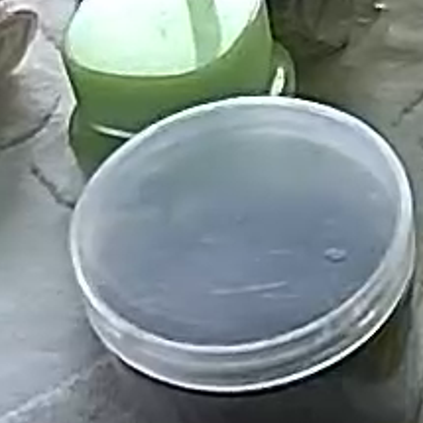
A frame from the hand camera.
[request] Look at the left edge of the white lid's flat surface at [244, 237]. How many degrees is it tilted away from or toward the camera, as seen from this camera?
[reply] Away from the camera by 11°.
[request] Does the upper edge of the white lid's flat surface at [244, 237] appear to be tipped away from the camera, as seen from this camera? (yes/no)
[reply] Yes.
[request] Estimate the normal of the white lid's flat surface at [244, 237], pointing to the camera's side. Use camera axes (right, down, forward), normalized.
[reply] x=-0.17, y=-0.65, z=-0.74
